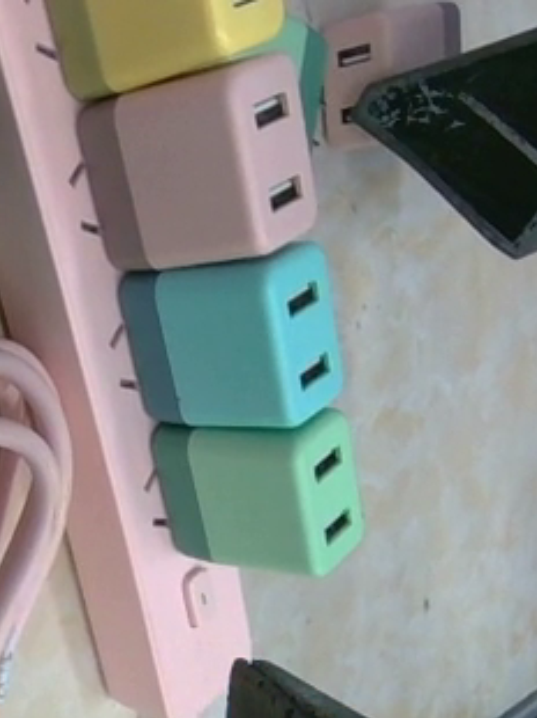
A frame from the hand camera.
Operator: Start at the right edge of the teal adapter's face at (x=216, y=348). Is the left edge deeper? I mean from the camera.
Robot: Yes
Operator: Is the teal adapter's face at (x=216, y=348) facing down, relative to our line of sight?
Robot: Yes
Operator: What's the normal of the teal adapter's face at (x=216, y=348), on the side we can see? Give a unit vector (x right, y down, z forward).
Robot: x=-0.52, y=0.35, z=-0.78
